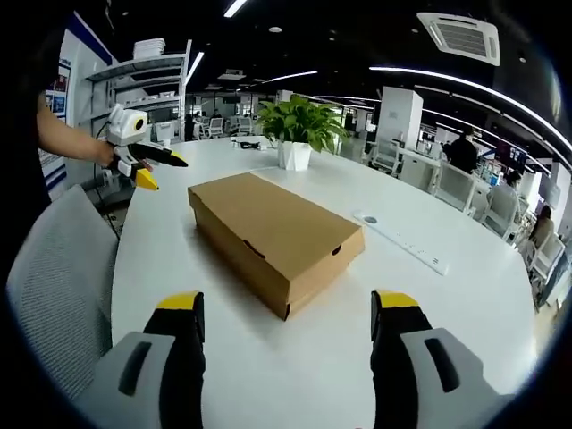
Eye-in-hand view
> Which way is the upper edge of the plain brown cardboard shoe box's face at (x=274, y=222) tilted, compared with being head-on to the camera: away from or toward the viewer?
Away
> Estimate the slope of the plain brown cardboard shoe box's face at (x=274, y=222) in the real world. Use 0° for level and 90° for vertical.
1°
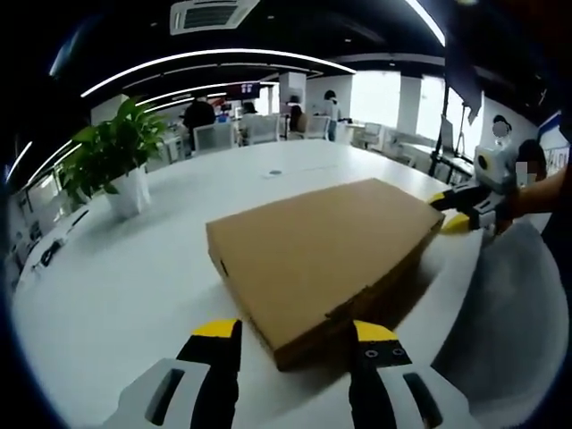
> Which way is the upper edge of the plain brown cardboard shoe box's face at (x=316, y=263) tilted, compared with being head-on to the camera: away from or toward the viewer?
Away
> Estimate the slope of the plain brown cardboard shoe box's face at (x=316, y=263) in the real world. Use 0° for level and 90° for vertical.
2°
